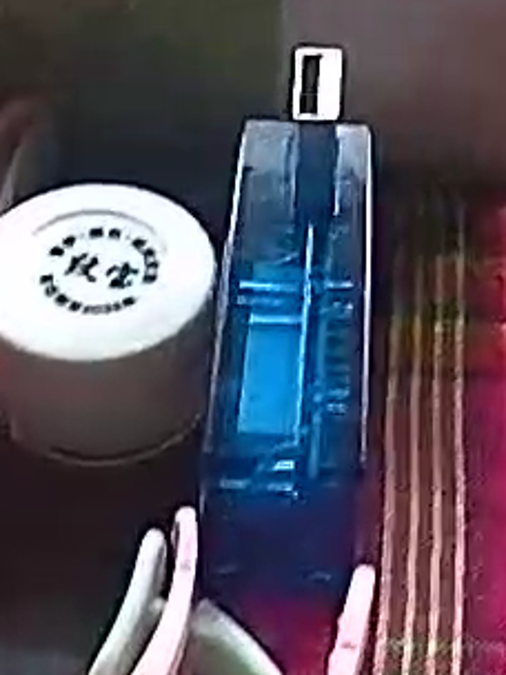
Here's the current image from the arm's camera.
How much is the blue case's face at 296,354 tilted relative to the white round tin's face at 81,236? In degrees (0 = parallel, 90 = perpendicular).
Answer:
3°.
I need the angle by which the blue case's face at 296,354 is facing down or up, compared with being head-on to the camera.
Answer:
38° up.
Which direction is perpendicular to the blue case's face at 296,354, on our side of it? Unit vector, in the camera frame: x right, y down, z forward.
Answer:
x=-0.01, y=-0.63, z=-0.78
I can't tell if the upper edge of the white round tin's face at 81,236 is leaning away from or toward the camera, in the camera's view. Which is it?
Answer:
Away from the camera.
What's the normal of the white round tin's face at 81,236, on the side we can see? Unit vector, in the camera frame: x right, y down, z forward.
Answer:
x=0.02, y=-0.66, z=-0.75
